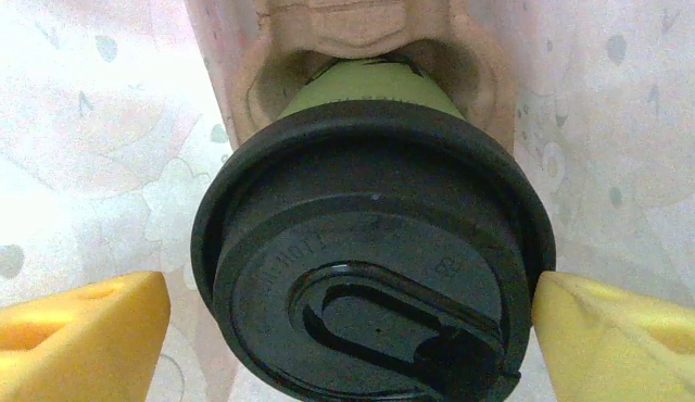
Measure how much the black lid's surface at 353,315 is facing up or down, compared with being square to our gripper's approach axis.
0°.

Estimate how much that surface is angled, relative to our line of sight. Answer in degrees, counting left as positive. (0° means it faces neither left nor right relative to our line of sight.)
5

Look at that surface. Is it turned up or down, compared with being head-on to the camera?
Down.

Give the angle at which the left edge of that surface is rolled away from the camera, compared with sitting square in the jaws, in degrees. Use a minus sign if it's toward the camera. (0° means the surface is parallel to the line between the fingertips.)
3

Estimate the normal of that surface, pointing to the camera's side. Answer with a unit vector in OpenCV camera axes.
x=-0.06, y=0.57, z=-0.82

